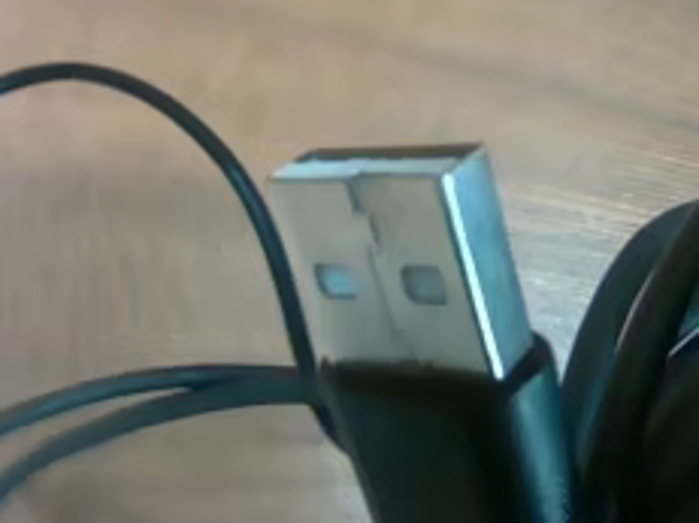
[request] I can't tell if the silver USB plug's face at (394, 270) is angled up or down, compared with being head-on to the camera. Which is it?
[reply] down
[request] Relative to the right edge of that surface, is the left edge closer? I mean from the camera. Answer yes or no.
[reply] no
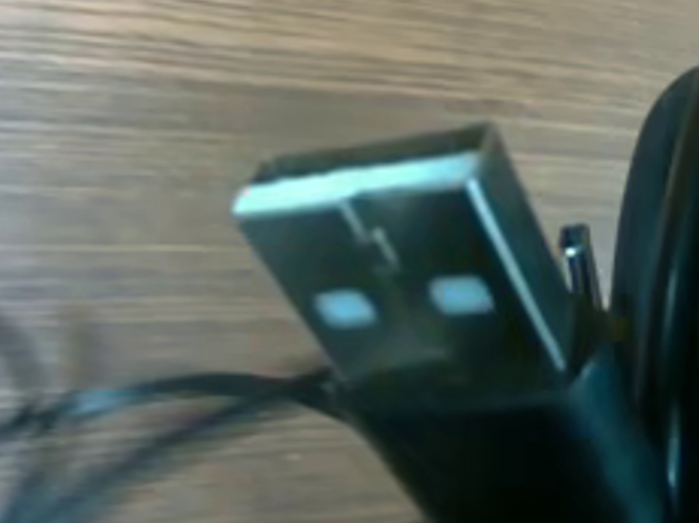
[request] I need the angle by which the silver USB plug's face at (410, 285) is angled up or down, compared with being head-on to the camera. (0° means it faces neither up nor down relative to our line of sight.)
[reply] 38° down
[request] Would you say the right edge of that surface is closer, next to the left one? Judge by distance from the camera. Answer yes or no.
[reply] yes
